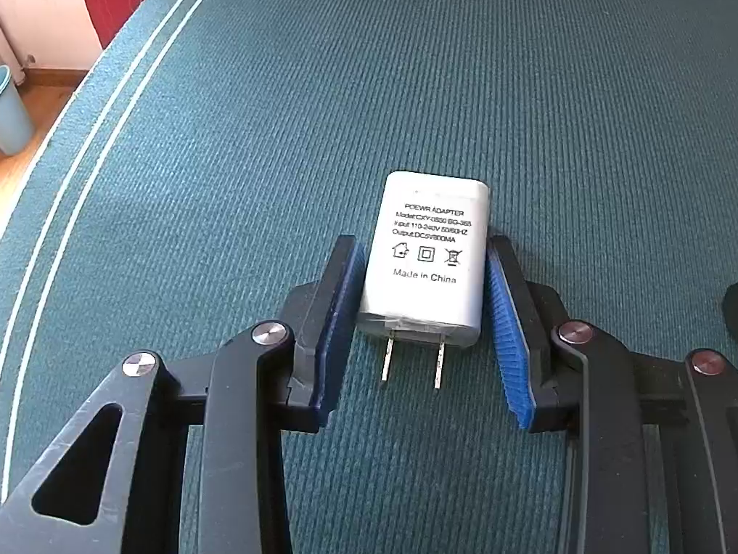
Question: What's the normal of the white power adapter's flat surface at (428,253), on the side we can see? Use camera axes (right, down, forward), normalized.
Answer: (-0.11, -0.32, -0.94)

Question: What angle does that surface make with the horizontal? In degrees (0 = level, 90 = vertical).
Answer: 2 deg

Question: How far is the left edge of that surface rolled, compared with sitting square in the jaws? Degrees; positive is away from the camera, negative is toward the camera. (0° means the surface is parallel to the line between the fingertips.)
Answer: 0

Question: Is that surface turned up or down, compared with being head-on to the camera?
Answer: up

